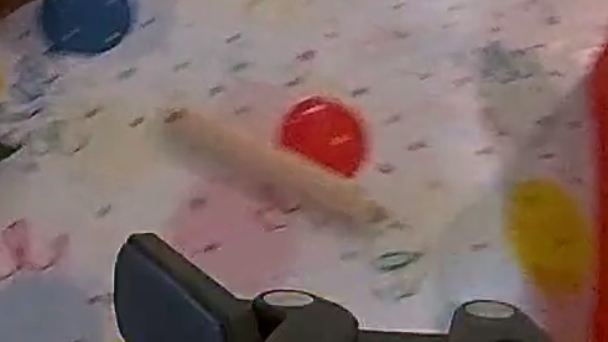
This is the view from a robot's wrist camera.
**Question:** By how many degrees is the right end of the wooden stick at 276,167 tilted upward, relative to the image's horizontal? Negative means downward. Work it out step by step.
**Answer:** Ends: right 388,220; left 163,114
Result: -25

